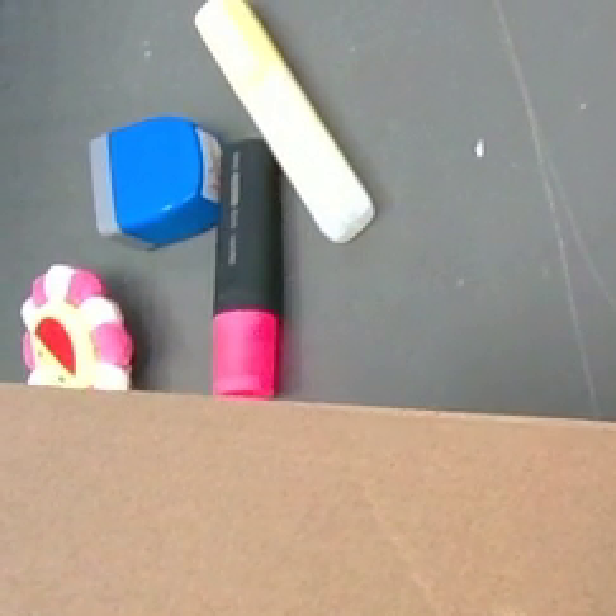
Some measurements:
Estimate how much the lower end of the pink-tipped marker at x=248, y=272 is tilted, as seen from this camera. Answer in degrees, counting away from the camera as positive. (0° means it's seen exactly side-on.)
-21

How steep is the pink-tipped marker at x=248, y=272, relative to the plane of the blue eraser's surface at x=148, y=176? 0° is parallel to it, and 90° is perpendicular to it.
4°

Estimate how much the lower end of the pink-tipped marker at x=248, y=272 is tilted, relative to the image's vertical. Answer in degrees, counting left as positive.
3

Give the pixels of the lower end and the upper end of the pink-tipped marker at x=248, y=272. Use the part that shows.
x=241, y=397 and x=255, y=139

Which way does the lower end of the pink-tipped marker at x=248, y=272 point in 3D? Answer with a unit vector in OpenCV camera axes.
x=-0.10, y=0.94, z=-0.34

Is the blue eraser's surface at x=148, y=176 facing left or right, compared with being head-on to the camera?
left

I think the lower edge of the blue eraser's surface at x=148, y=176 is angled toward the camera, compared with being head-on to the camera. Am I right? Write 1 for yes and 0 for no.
1

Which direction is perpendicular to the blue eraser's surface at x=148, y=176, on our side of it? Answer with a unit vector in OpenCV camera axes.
x=-0.62, y=-0.26, z=-0.74

